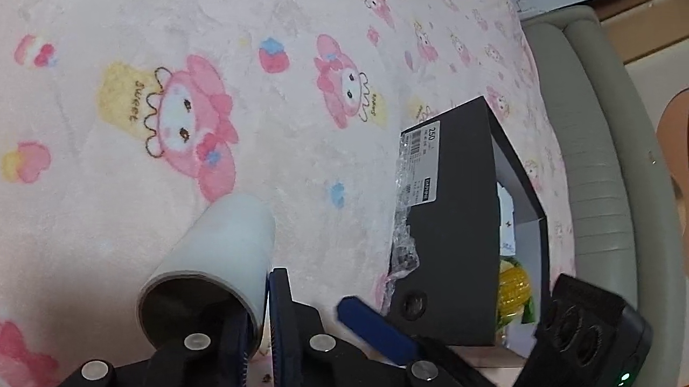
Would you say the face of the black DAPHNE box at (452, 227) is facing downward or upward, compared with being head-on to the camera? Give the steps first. Normal (right, down, forward): x=-0.65, y=-0.46, z=-0.60
Result: Upward.
